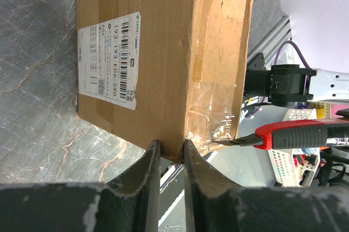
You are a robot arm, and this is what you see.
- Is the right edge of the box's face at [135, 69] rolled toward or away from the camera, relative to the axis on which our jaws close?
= toward
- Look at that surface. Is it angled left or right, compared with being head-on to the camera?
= left
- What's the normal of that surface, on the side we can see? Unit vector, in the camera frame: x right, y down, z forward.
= x=-0.72, y=0.06, z=-0.69
